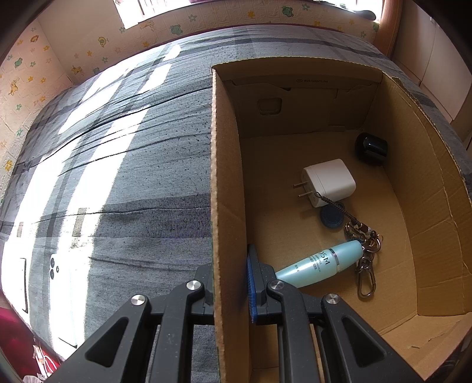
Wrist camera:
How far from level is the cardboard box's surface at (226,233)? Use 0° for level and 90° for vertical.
76°
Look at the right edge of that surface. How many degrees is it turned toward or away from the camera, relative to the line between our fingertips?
Away by 67°
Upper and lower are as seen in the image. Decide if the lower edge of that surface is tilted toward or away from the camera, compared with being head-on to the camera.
Toward
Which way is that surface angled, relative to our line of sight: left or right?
Right
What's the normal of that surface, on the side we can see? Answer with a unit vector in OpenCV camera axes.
x=0.93, y=-0.22, z=-0.29
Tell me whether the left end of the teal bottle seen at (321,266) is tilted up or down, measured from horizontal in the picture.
Down
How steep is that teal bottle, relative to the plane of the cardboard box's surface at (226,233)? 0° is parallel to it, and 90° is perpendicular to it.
73°
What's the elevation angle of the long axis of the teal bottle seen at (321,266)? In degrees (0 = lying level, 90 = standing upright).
2°
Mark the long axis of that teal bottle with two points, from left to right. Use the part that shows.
(277,282) and (362,246)
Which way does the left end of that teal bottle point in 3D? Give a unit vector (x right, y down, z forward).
x=-0.95, y=0.31, z=0.02
